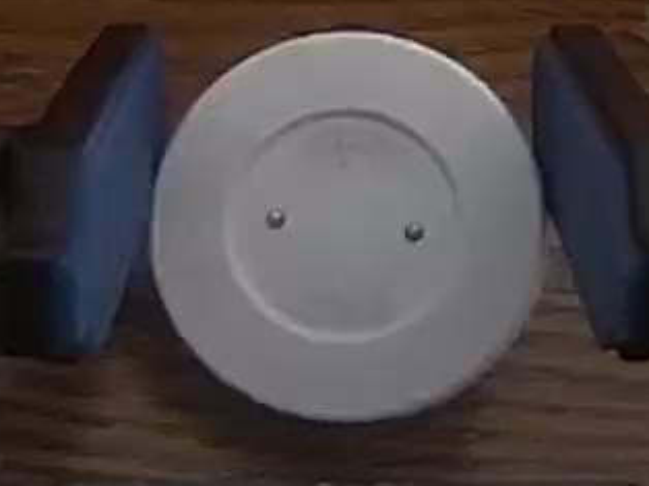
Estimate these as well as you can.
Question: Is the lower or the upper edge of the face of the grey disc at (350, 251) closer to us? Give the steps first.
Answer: Normal (right, down, forward): x=-0.04, y=0.19, z=-0.98
Result: the upper edge

